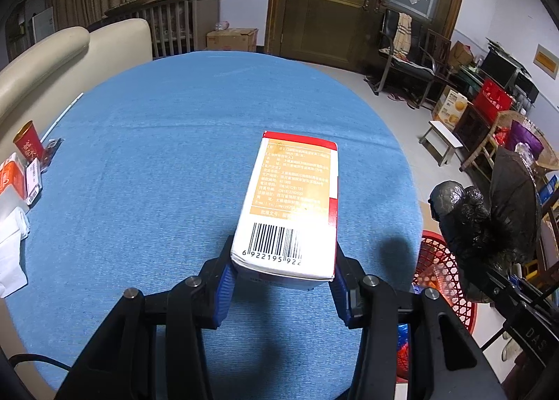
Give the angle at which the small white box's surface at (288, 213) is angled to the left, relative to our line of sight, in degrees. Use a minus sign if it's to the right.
-5
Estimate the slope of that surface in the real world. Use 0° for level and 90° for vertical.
8 deg
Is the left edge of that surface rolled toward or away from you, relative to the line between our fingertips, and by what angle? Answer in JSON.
{"direction": "toward", "degrees": 2}
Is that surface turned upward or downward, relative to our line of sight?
up
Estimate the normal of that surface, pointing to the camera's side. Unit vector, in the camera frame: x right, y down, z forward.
[0.05, -0.45, -0.89]
